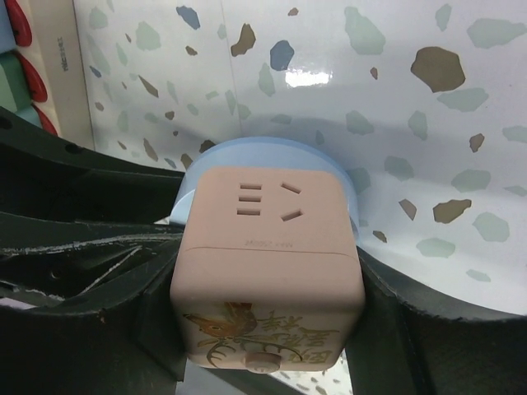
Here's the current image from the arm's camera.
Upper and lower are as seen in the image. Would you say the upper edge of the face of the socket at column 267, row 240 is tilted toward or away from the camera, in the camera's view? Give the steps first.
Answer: Normal (right, down, forward): (0.04, -0.70, -0.71)
Result: away
